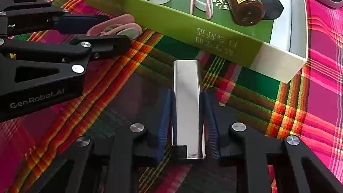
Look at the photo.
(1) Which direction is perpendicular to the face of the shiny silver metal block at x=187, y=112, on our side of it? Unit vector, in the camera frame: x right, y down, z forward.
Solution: [-0.08, -0.41, -0.91]
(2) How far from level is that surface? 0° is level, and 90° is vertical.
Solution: 2°
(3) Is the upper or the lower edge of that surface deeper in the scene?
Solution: upper
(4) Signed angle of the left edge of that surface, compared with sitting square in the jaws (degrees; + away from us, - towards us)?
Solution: 1
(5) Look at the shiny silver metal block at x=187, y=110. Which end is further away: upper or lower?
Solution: upper
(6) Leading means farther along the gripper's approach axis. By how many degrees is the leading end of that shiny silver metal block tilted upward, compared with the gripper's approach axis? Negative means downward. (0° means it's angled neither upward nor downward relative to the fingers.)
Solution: 36
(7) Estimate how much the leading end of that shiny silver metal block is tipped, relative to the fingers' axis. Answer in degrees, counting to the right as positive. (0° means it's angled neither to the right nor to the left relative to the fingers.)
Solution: -3
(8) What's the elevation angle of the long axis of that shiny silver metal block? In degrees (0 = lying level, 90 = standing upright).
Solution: 1°
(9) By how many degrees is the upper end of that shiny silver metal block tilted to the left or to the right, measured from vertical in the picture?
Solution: 3° left
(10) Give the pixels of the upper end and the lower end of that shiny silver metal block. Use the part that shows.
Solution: x=185, y=59 and x=190, y=160
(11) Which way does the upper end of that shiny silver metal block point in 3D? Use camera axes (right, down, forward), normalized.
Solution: [0.00, -0.91, 0.41]
